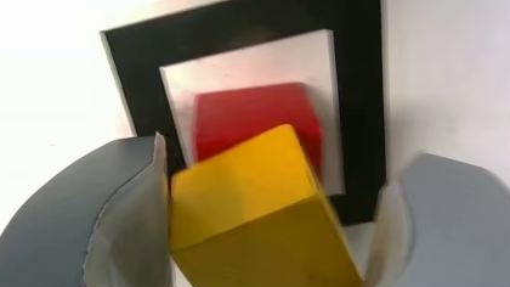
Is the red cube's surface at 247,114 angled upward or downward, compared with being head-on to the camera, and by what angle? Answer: Upward by 68°
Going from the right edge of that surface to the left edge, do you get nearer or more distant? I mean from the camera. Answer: More distant
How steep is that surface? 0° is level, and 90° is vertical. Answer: 88°
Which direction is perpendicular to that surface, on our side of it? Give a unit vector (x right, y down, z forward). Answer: x=-0.08, y=-0.90, z=-0.43
